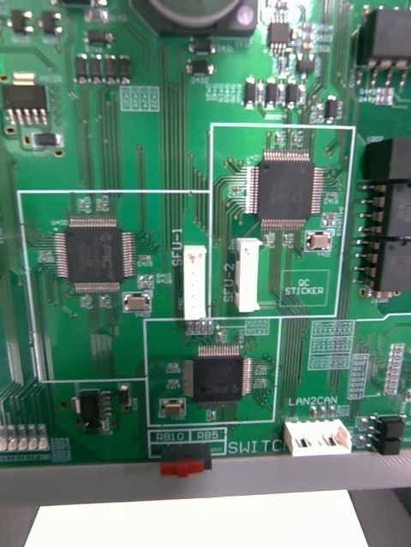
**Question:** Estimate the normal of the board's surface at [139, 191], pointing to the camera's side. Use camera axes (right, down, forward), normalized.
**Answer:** x=0.08, y=0.24, z=-0.97

